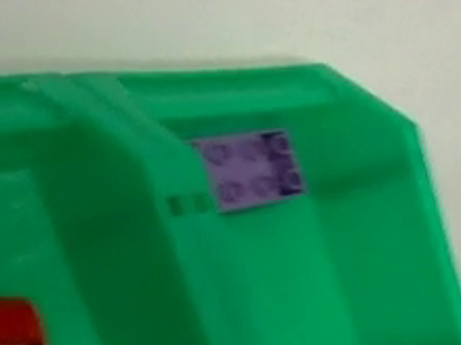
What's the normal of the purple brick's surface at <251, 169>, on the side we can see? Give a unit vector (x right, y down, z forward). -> [0.56, -0.16, -0.81]
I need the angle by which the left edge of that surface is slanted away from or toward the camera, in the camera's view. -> Toward by 36 degrees.
